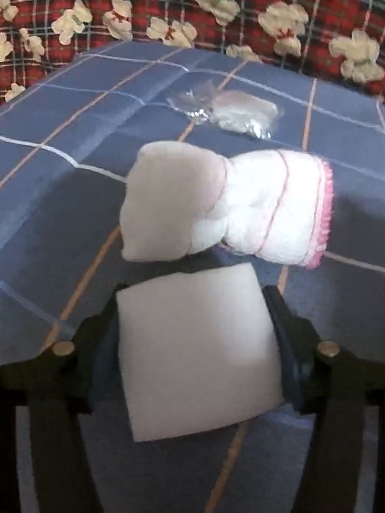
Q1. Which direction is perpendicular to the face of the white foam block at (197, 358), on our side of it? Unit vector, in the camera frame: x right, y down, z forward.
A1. [0.00, -0.50, -0.87]

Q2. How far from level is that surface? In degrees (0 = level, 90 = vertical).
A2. 5°

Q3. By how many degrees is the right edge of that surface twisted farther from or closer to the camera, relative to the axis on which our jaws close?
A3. 0°

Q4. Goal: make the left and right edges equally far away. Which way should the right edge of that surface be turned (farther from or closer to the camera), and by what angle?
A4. turn it closer to the camera by 1°

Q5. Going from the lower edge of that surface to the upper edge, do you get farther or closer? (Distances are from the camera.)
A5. farther

